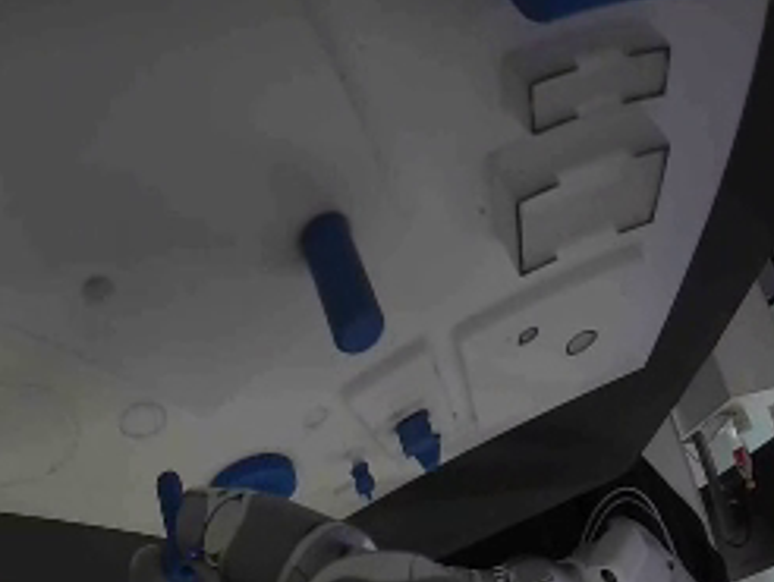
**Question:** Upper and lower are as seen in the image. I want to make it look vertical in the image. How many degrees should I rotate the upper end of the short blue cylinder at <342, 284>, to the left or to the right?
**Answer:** turn it right by 20°

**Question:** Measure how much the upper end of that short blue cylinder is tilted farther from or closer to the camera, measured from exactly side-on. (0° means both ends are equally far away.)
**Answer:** farther by 36°

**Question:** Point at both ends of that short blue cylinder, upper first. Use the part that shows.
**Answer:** <317, 218> and <364, 350>

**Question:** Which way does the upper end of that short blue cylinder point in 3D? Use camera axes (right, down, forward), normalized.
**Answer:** [-0.34, -0.77, 0.54]

